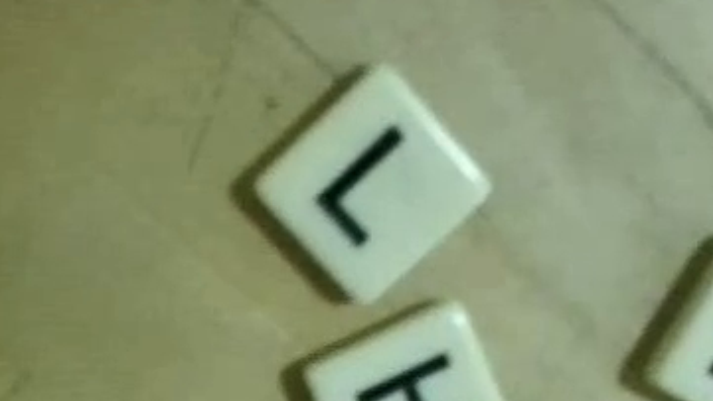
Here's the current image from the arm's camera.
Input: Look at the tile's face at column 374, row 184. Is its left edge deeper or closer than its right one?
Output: closer
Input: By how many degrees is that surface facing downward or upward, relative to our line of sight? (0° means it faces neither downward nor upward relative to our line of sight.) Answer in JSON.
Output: {"direction": "down", "degrees": 4}
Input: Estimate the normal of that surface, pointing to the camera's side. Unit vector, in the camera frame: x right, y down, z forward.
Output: [0.22, 0.08, -0.97]
